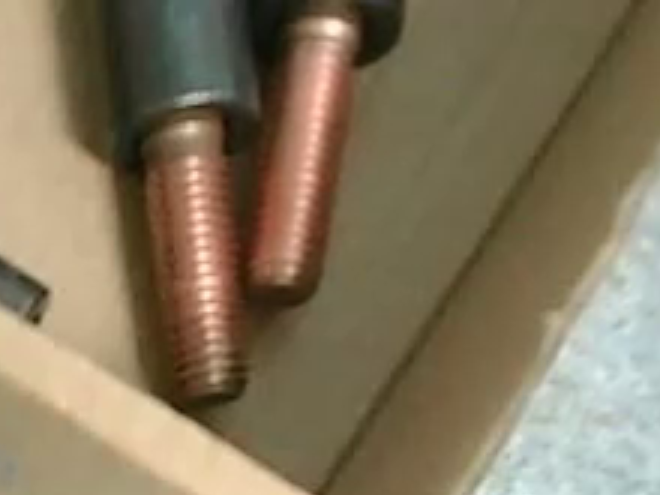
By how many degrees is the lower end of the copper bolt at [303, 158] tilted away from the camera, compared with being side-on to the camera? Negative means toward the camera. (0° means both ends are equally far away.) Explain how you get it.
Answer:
Ends: lower [281, 303]; upper [326, 1]
Axis, upper to lower (right, down, forward): x=-0.09, y=0.94, z=-0.32
Result: -22
